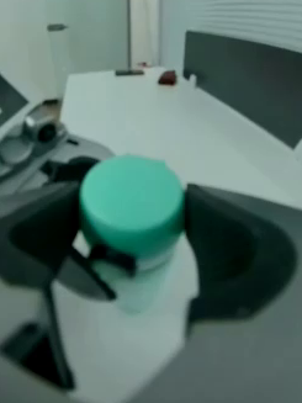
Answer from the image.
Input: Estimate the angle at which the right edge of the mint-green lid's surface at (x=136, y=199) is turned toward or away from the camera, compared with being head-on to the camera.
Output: away by 6 deg
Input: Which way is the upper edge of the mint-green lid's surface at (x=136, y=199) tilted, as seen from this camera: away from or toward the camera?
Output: away
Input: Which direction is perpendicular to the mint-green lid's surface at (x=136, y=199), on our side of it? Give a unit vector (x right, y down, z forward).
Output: (0.15, -0.42, -0.89)
